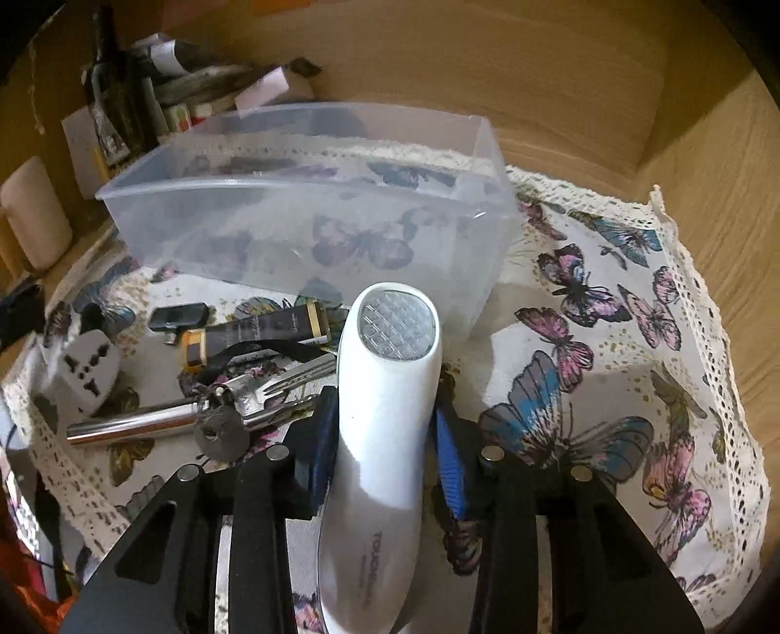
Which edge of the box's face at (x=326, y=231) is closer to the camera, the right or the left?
right
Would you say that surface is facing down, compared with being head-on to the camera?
yes
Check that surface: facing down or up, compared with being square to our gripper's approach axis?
down
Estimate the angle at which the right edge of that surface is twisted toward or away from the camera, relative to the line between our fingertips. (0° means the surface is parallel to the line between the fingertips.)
toward by 14 degrees
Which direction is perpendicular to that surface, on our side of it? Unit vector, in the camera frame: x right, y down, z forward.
[-0.23, 0.78, -0.59]
